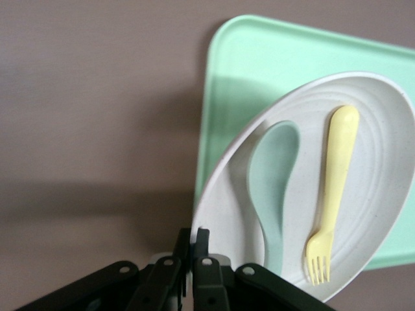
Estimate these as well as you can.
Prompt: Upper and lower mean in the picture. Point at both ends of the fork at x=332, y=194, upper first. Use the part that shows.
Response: x=348, y=105 and x=314, y=285

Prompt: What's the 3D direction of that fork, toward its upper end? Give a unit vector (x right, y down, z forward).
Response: x=0.02, y=-0.96, z=-0.29

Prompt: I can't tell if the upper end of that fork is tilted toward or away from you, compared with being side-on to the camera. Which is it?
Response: toward me

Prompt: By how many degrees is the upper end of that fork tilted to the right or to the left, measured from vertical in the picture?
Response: to the right by 11°

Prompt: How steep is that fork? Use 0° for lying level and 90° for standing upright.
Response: 4°

